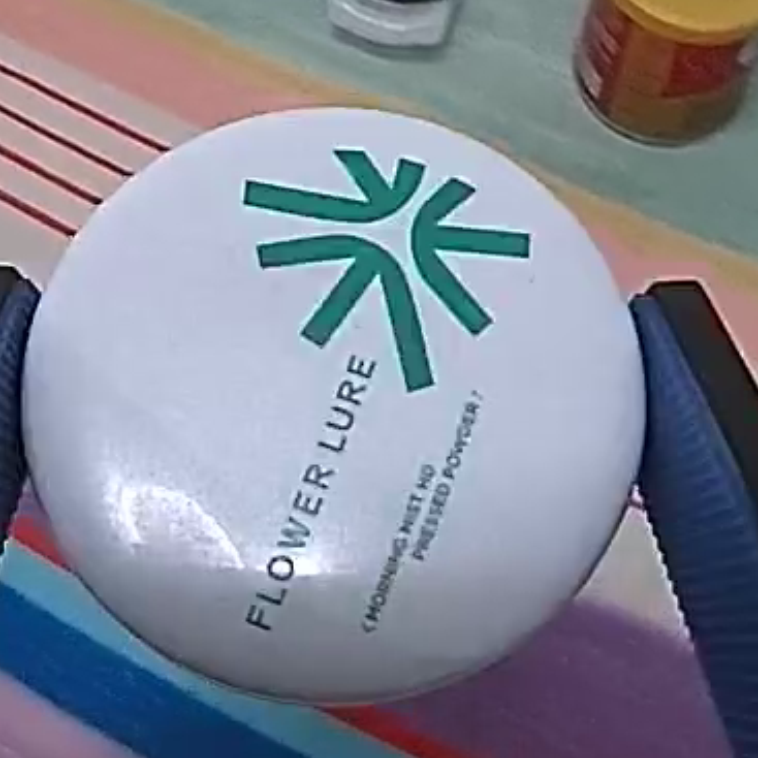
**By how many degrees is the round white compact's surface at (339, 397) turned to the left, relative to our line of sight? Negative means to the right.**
-2

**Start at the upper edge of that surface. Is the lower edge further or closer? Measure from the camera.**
Closer.

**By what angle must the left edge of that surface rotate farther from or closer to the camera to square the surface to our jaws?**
Turn it farther from the camera by 1°.

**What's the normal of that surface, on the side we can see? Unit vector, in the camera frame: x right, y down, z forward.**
[0.05, -0.35, -0.93]

